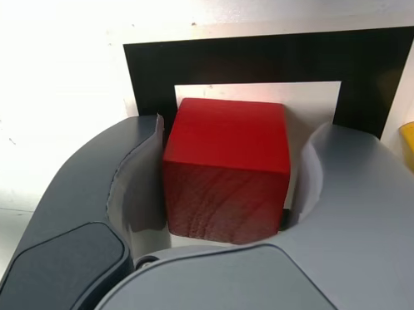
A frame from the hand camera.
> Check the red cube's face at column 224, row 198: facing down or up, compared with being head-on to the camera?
down
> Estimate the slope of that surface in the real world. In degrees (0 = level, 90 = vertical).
3 degrees
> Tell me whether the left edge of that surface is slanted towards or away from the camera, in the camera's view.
away
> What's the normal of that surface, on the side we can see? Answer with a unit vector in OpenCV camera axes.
(-0.15, 0.60, -0.79)
